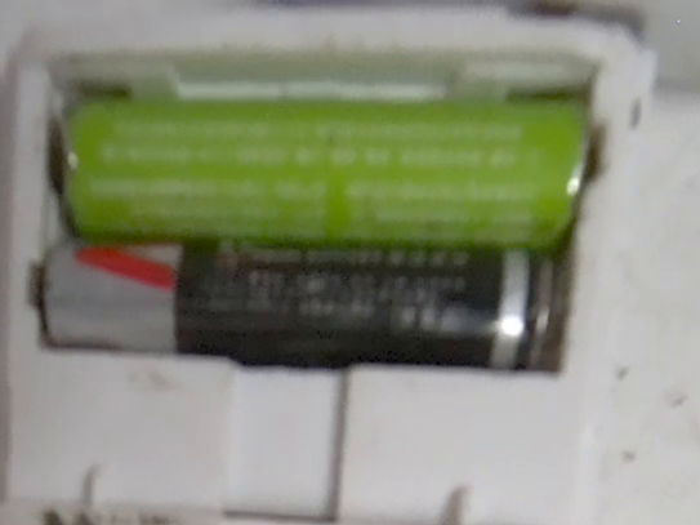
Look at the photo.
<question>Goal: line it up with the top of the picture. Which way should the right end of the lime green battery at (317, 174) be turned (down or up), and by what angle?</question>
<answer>Turn it 1 degree up.</answer>
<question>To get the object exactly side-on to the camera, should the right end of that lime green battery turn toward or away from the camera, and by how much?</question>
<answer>Turn it 5 degrees away from the camera.</answer>
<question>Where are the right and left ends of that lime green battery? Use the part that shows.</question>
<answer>(582, 180) and (63, 168)</answer>
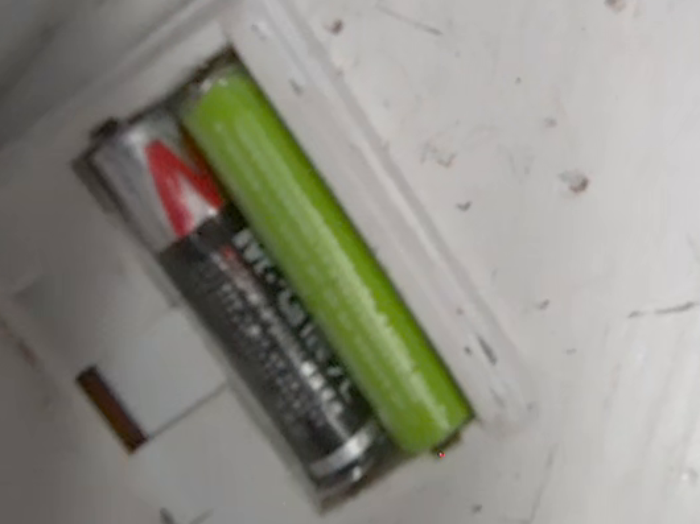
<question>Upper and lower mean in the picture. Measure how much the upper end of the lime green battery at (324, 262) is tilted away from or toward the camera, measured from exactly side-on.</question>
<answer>6 degrees toward.</answer>
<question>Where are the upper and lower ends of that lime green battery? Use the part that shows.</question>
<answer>(198, 77) and (446, 442)</answer>
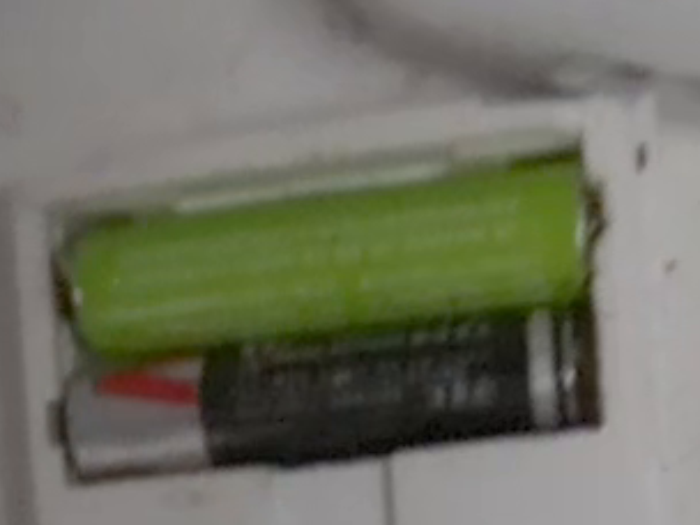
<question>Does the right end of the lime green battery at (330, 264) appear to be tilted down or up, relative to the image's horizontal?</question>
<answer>Up.</answer>
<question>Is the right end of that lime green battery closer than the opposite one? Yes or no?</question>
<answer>Yes.</answer>
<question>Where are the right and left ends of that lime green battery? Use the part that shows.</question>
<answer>(589, 223) and (67, 305)</answer>
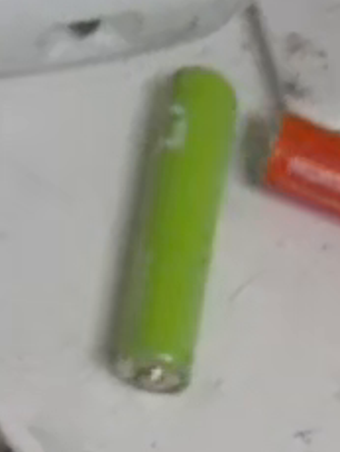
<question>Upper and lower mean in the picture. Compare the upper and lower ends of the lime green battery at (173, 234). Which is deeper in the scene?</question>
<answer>Upper.</answer>
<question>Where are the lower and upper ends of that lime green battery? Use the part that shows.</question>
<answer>(139, 388) and (209, 68)</answer>
